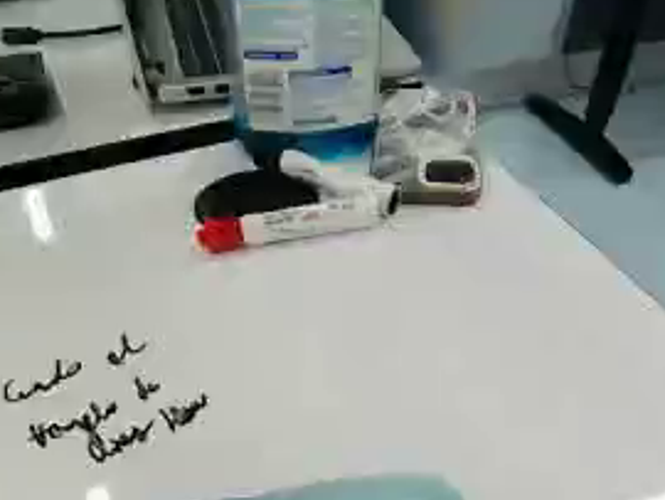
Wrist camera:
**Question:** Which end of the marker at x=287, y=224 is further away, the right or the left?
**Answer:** Right

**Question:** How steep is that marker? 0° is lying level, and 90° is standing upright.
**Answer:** 2°

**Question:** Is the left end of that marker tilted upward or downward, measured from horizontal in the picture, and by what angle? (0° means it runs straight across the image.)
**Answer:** Down by 10°

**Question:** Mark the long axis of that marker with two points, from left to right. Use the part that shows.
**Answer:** x=196, y=240 and x=380, y=209

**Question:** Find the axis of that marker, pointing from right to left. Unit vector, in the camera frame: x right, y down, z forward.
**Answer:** [-0.97, 0.15, -0.20]

